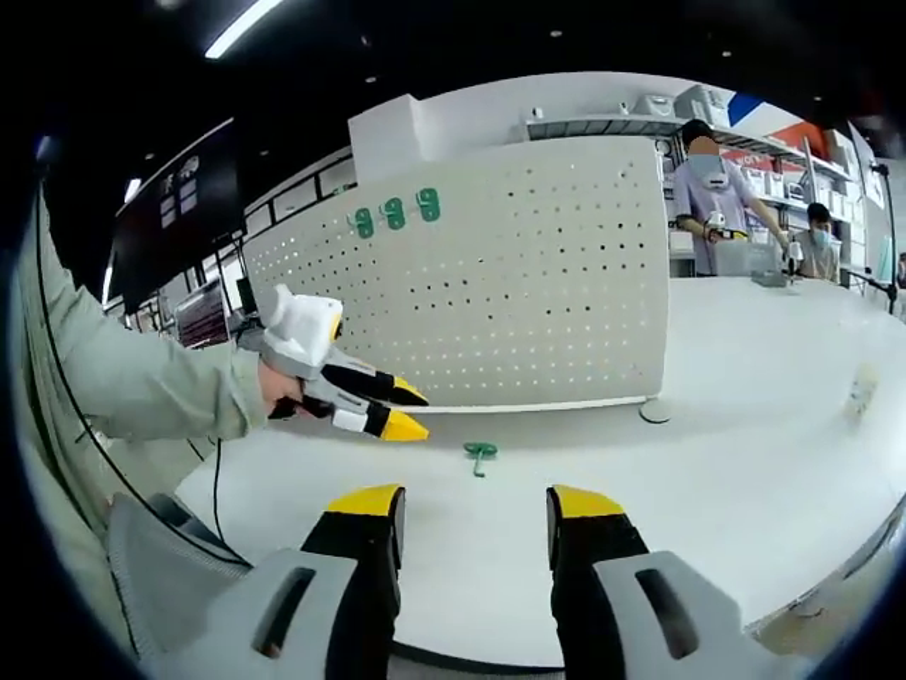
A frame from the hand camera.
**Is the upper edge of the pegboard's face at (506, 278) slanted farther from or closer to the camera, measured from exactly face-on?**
Closer to the camera.

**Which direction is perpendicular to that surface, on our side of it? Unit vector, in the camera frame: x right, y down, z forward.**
x=-0.28, y=0.39, z=-0.88

